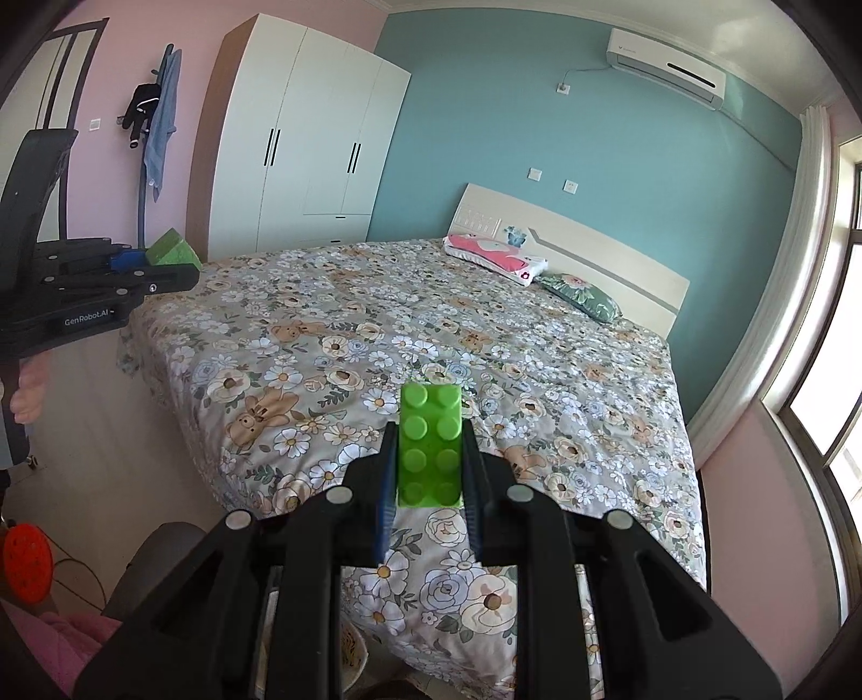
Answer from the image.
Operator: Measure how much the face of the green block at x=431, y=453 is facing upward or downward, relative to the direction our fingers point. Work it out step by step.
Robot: Normal (right, down, forward): x=0.06, y=-0.27, z=-0.96
Fingers: x=-0.01, y=-0.25, z=0.97
Result: 30 deg up
